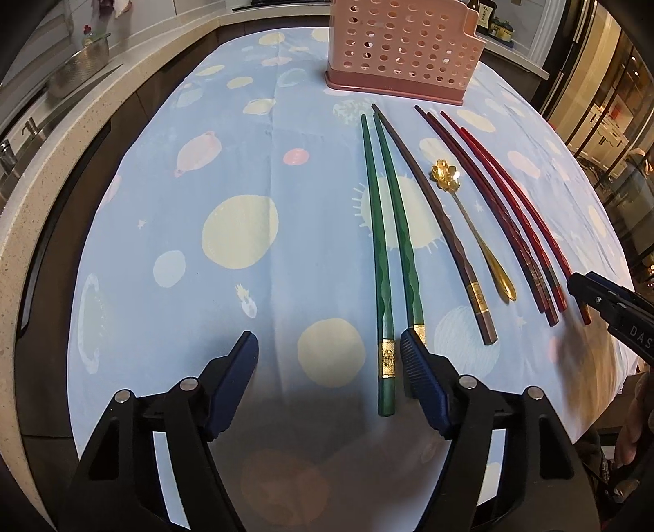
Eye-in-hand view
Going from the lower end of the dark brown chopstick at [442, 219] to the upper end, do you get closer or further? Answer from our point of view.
Further.

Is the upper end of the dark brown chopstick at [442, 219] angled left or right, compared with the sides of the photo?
Left.

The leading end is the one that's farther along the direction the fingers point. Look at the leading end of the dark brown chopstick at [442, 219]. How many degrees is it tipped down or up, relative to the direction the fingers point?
Up by 50°.

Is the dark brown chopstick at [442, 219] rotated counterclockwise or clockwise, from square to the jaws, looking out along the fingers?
Counterclockwise.

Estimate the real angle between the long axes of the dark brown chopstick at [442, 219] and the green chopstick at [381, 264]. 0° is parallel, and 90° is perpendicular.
13°.

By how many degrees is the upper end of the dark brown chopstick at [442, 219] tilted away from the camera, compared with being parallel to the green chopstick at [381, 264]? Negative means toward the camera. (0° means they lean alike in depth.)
-8

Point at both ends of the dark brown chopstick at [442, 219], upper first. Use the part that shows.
[372, 104] and [491, 343]

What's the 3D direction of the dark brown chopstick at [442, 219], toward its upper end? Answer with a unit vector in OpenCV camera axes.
(-0.22, -0.89, 0.40)

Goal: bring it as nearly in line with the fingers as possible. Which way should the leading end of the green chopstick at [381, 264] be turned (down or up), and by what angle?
Turn it down by 50°.

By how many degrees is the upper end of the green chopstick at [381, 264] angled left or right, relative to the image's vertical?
Left by 5°.

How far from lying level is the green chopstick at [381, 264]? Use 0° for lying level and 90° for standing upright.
0°.

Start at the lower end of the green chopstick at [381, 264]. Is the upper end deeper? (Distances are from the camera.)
Yes.

